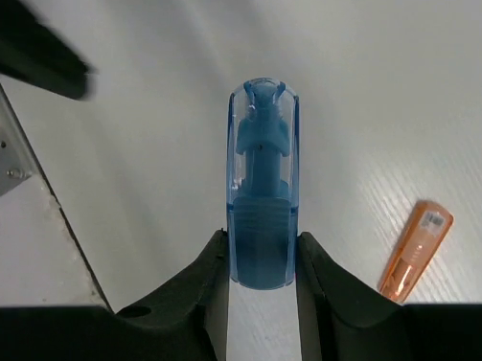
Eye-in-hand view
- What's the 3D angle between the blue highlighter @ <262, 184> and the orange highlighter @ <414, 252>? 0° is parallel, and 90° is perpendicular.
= 30 deg.
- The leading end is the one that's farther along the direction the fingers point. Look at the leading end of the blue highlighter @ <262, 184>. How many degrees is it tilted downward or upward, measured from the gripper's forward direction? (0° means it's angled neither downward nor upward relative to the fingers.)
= 72 deg up.
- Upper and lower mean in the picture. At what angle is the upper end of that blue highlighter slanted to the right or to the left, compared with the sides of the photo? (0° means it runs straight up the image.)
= 0 deg.
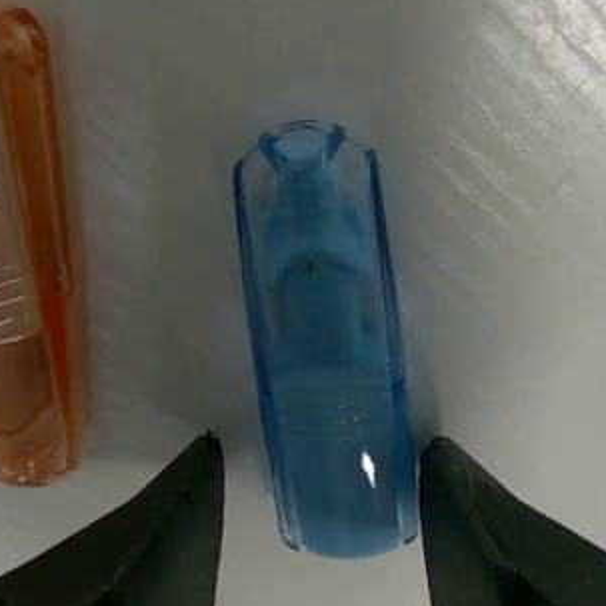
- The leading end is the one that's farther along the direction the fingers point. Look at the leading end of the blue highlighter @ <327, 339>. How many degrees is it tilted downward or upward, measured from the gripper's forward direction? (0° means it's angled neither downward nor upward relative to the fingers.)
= 74 deg up.
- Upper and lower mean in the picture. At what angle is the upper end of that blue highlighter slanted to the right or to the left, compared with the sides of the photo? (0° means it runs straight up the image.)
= 8 deg left.
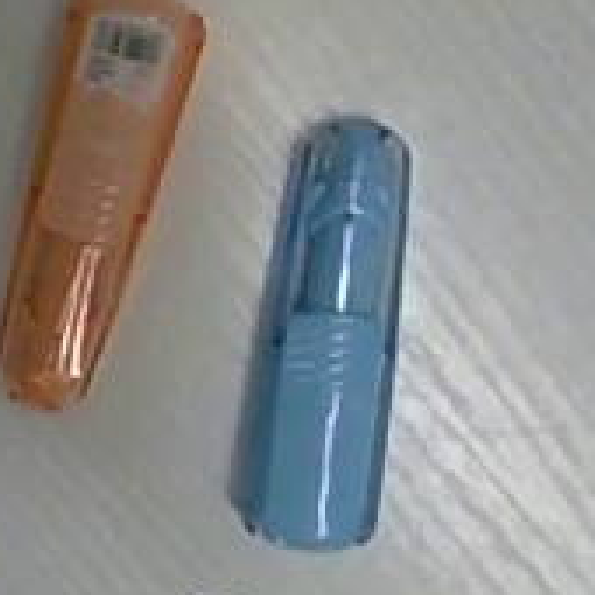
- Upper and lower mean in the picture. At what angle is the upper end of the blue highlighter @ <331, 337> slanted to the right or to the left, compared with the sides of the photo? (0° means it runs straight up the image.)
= 7 deg right.
